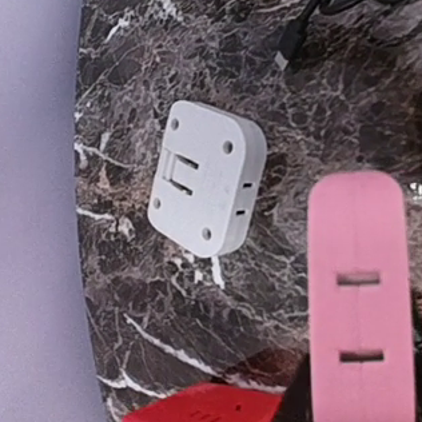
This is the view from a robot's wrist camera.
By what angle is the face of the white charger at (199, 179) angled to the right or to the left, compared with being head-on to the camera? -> Left by 45 degrees
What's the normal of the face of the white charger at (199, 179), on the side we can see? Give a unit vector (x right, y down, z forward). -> [-0.69, 0.07, -0.72]
